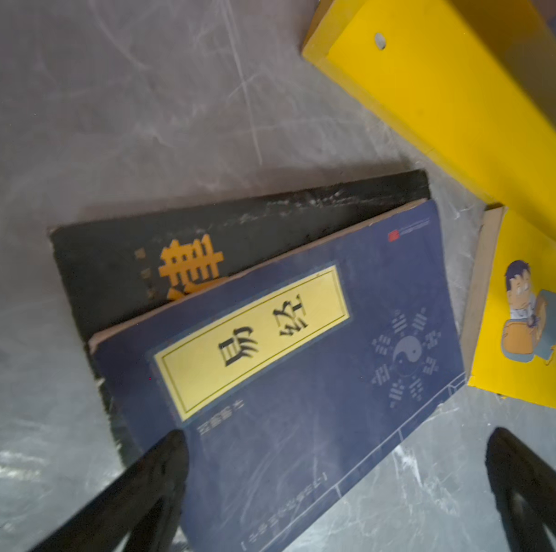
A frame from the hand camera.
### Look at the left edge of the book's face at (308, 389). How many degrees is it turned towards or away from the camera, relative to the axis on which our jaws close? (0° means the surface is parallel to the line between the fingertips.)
Towards the camera by 30 deg.

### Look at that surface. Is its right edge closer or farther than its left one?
Farther.

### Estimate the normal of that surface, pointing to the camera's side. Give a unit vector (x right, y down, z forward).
(0.33, 0.02, -0.94)

